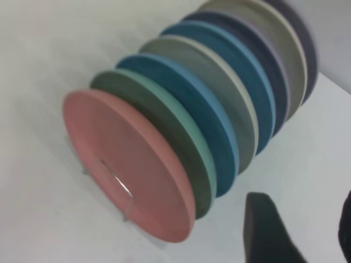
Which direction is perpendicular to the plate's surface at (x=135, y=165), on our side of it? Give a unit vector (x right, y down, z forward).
[-0.68, 0.55, -0.49]
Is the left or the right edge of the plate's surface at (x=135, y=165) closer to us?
Right
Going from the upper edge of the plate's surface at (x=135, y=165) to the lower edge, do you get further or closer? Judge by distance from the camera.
Further
